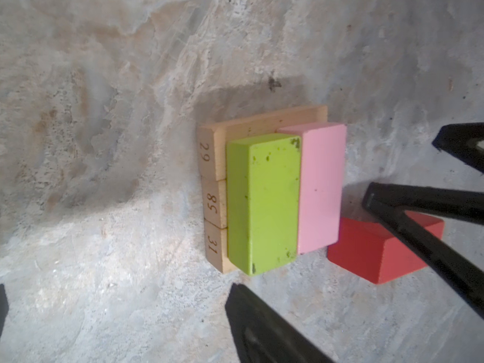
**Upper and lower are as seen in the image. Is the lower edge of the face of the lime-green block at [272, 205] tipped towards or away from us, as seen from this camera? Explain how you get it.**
Normal (right, down, forward): [0.68, 0.24, -0.70]
Result: away from us

